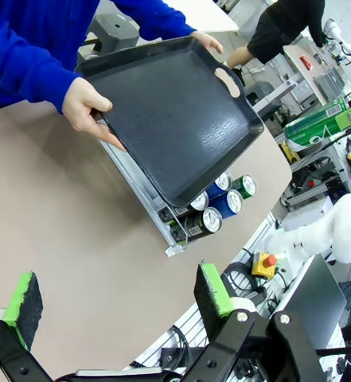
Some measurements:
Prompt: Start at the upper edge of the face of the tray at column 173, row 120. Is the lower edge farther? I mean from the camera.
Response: No.

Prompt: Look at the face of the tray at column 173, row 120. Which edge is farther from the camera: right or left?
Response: Right.

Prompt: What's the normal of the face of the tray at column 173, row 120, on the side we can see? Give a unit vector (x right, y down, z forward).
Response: (0.56, -0.28, -0.78)

